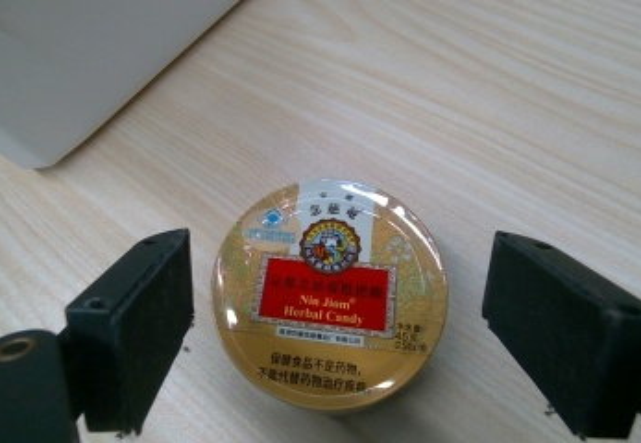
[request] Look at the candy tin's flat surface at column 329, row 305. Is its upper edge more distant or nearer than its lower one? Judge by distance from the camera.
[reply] More distant.
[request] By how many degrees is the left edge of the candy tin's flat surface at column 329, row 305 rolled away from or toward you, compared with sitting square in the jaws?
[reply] 5° away from me.
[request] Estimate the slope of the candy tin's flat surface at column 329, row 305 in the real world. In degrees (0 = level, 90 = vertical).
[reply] 1°.
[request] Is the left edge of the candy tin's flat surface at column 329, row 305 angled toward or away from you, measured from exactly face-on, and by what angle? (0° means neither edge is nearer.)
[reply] 0°.
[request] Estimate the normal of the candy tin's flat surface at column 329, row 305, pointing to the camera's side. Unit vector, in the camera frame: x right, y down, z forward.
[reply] (-0.02, -0.39, -0.92)
